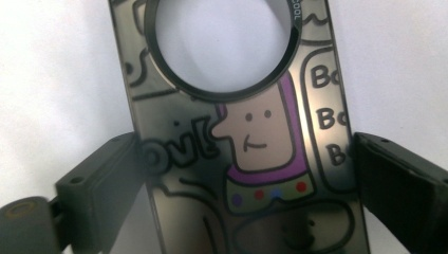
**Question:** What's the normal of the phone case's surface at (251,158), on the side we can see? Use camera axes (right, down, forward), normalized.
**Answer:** [-0.03, 0.09, -0.99]

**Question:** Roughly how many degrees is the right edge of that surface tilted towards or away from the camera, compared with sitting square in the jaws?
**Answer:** Towards by 2 deg.

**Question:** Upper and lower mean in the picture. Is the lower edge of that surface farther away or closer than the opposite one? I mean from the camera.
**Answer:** Farther away.

